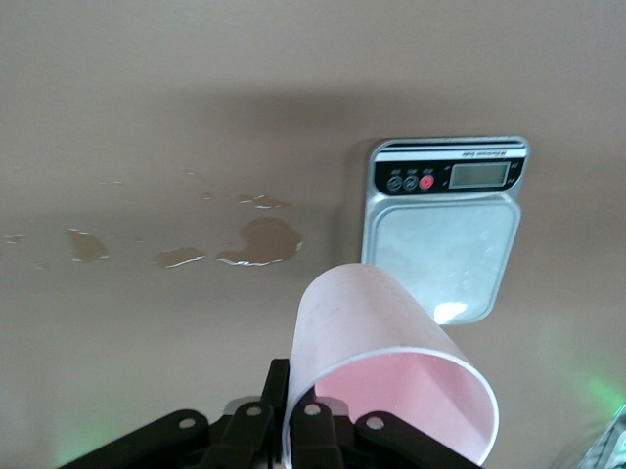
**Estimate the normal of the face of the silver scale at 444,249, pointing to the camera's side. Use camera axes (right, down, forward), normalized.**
x=0.14, y=0.47, z=-0.87

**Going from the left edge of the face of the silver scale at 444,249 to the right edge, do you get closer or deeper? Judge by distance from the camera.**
deeper

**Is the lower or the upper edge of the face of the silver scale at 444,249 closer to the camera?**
the upper edge

